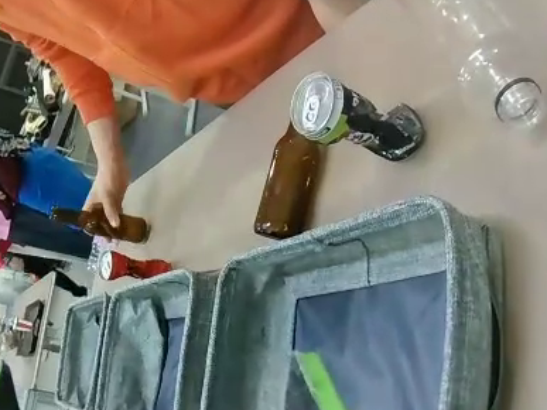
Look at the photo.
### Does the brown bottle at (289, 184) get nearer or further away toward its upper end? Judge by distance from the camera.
further away

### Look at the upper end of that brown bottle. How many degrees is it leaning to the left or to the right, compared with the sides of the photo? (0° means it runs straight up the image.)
12° to the right

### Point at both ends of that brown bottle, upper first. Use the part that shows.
(301, 128) and (277, 239)

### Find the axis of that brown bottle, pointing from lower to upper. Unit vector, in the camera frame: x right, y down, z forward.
[0.22, -0.96, 0.14]

